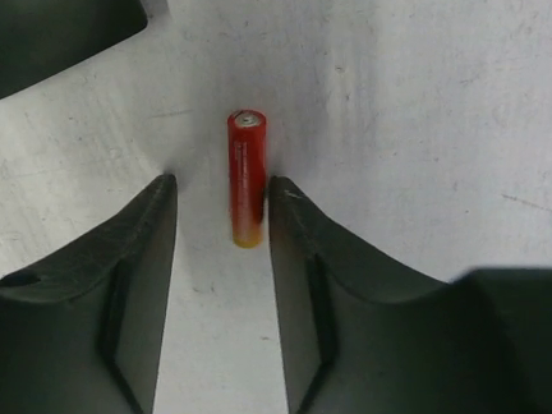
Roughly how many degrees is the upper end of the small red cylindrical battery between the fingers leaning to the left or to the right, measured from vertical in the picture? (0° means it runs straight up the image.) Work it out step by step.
Ends: upper (x=247, y=110); lower (x=246, y=247)
Result: 0 deg
